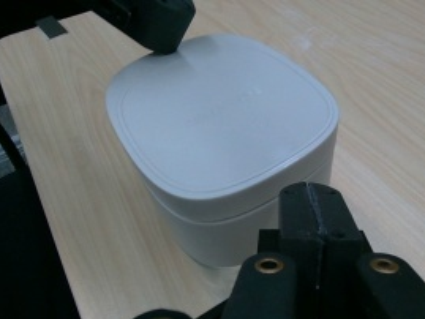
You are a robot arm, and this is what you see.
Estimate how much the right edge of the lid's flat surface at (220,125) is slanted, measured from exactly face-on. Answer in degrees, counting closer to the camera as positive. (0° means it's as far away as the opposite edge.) 12
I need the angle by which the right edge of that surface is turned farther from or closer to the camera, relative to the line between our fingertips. 2° closer
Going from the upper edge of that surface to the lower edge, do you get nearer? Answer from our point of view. Yes
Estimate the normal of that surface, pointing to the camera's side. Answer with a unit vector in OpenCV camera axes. [-0.17, -0.65, -0.74]
